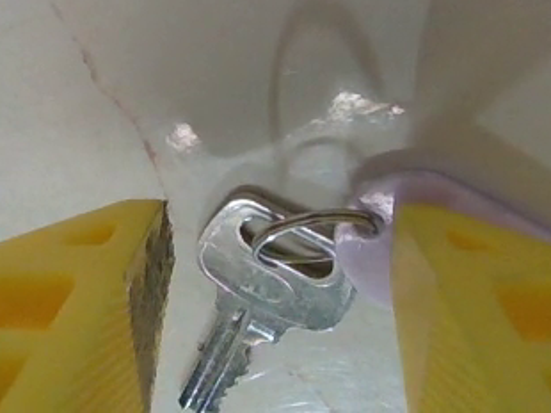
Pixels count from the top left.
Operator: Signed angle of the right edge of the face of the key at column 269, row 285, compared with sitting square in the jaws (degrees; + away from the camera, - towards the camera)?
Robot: -14
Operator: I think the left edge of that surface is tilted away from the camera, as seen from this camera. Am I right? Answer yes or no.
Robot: yes
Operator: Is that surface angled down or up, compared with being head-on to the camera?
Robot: down
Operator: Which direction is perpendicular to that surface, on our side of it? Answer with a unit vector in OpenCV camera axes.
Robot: (-0.25, 0.65, -0.72)
